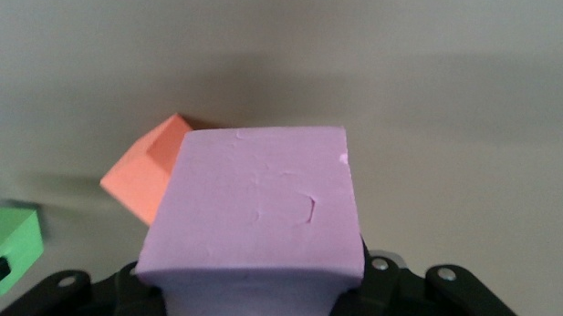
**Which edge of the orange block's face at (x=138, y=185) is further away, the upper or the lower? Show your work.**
Normal (right, down, forward): x=-0.16, y=0.61, z=-0.78
Result: The lower edge.

